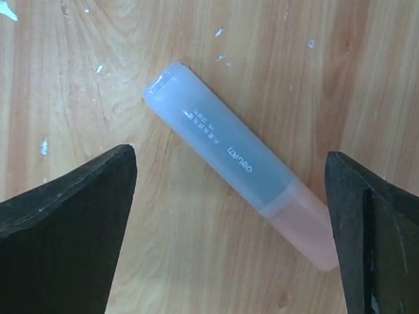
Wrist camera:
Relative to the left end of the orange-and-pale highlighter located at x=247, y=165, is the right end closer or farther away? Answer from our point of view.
Farther away

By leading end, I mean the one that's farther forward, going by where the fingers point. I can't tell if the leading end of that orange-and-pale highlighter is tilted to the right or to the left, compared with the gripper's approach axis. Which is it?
Left

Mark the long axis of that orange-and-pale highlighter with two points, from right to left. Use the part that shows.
x=343, y=259 and x=157, y=77

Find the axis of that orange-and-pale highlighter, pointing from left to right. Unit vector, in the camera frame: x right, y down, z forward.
[0.71, 0.69, 0.17]

